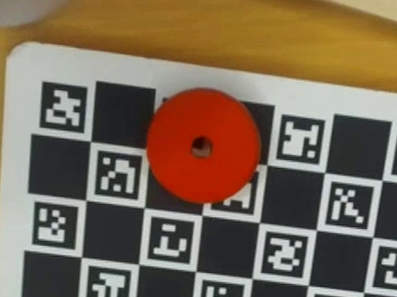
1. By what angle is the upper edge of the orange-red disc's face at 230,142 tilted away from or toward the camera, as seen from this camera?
away by 2°
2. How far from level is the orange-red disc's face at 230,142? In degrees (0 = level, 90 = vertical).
1°
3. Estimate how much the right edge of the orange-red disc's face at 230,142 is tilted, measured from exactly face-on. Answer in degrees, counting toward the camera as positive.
2
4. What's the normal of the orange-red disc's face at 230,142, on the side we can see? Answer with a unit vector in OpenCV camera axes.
(-0.07, -0.02, -1.00)
